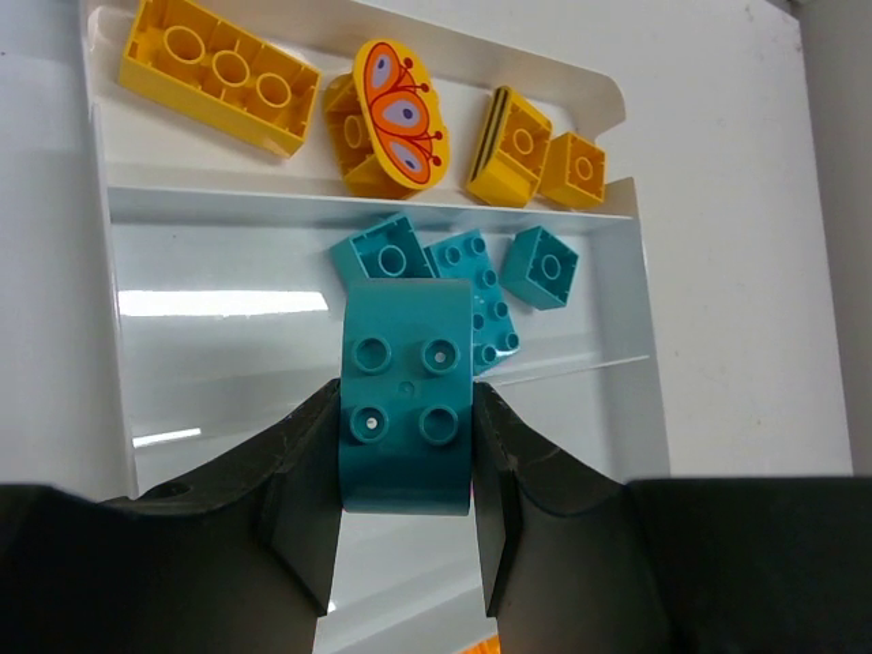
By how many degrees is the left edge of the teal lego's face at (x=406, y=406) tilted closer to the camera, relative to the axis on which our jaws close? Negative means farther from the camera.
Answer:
-2
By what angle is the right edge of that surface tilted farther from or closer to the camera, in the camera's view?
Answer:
5 degrees closer
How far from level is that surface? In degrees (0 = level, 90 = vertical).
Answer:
37 degrees
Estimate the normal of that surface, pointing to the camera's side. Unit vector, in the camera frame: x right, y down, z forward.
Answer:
(-0.04, -0.16, -0.99)
